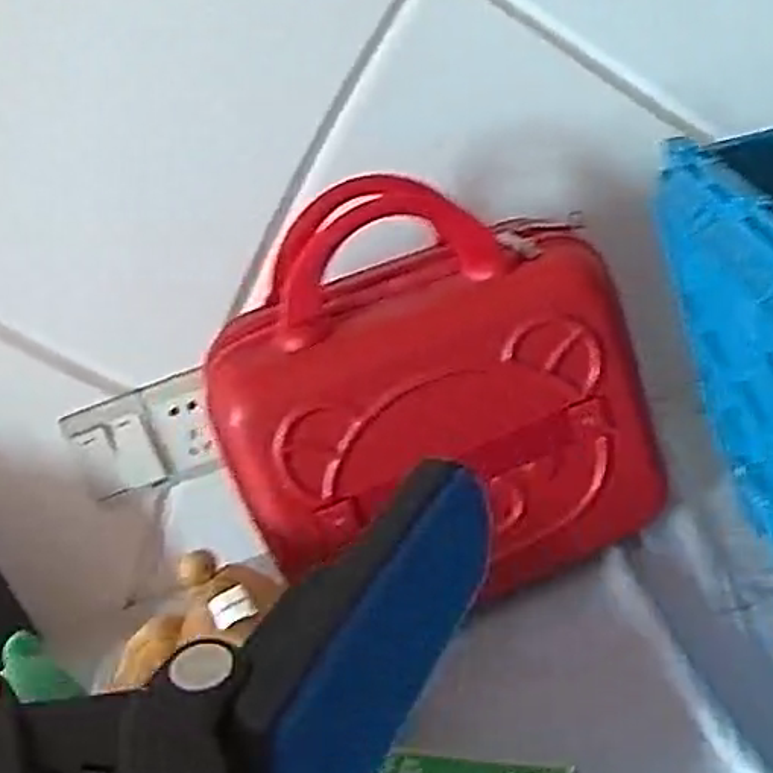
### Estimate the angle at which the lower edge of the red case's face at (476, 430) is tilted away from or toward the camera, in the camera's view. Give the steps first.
Normal (right, down, forward): (0.17, 0.36, -0.92)
Result: 24 deg away from the camera

